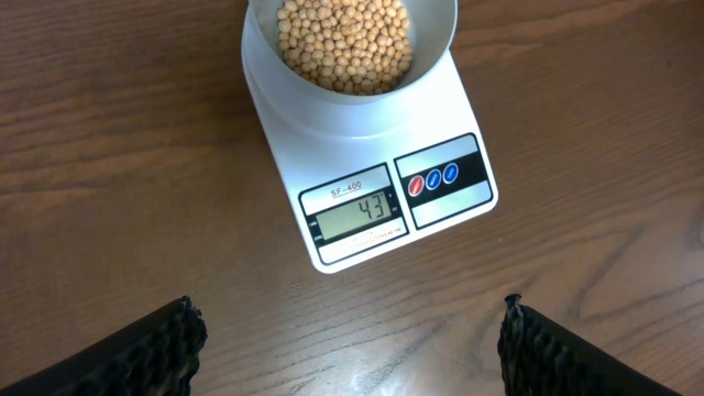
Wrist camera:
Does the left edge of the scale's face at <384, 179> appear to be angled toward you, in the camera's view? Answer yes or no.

Yes

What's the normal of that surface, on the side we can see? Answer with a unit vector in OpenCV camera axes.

(0.19, 0.01, -0.98)

